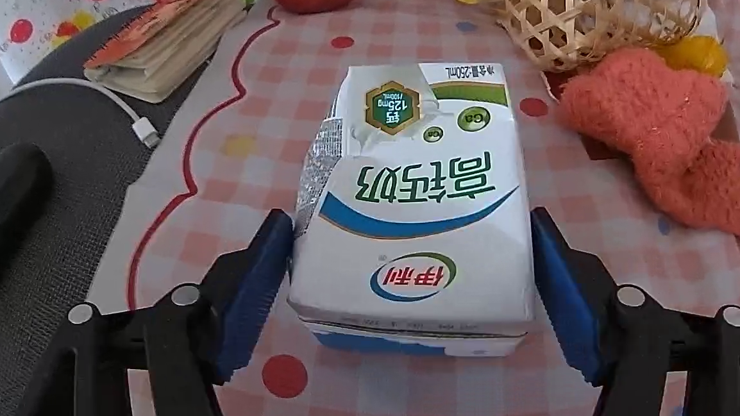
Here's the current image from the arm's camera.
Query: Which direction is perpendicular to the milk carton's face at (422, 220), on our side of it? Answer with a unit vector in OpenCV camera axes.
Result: (-0.16, -0.58, -0.80)
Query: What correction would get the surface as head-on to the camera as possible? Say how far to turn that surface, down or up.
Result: Turn it 34° down.
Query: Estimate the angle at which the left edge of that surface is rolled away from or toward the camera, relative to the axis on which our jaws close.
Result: 6° away from the camera.
